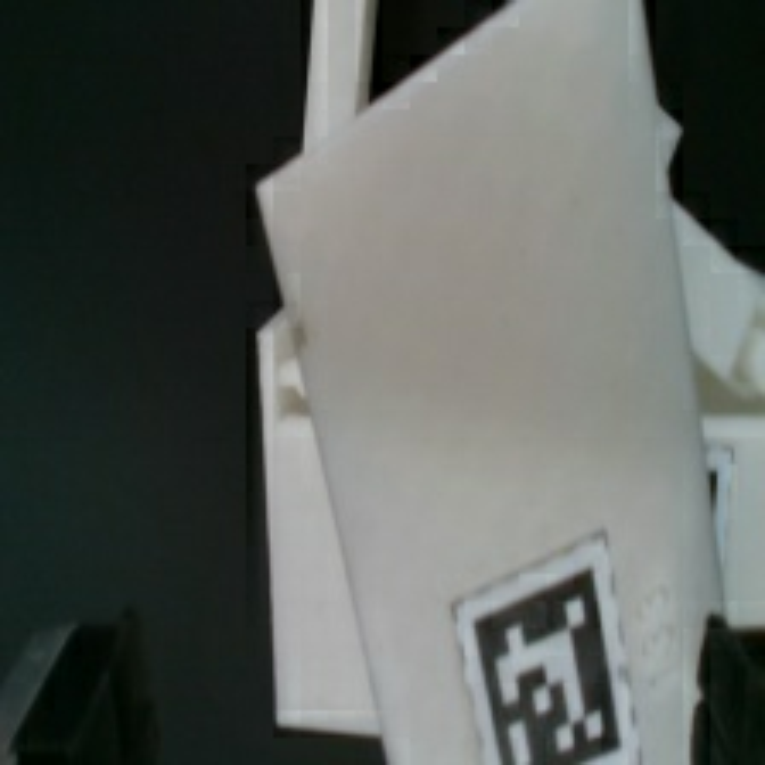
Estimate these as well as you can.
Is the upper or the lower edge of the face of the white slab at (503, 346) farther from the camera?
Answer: Lower
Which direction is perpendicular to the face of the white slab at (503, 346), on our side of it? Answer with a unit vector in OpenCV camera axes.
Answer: x=-0.10, y=0.30, z=-0.95
